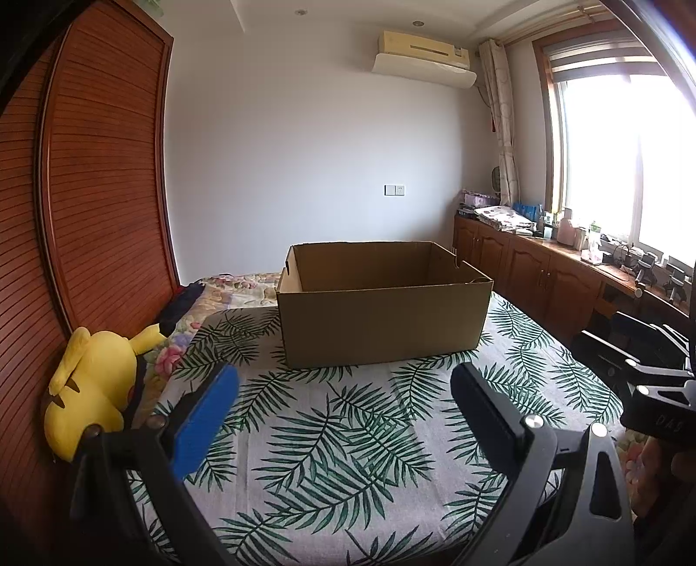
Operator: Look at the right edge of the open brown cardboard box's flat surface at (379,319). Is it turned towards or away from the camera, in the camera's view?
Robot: away from the camera
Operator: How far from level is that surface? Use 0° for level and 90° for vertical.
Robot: 87°
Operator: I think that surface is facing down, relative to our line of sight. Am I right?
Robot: yes
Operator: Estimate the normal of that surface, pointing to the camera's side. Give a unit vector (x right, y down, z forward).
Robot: (0.13, 0.42, -0.90)
